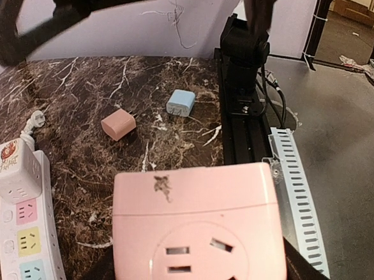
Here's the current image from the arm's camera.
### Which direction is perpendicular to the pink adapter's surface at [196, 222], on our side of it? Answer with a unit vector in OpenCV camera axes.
x=-0.04, y=-0.43, z=-0.90

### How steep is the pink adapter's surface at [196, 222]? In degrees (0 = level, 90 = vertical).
17 deg

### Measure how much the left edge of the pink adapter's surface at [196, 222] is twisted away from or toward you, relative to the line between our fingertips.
Toward by 2 deg

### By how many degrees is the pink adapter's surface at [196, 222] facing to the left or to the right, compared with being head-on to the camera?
0 deg

